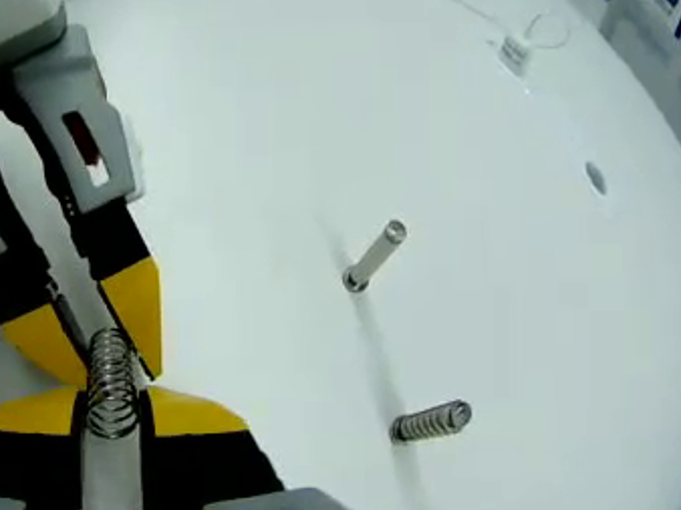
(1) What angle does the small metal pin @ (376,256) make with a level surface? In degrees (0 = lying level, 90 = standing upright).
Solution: 89 deg
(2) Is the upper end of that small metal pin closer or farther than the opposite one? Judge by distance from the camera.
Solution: closer
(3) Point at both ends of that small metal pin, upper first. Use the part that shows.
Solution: (403,224) and (347,287)
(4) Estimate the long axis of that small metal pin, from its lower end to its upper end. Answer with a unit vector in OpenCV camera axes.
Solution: (0.35, -0.45, -0.82)
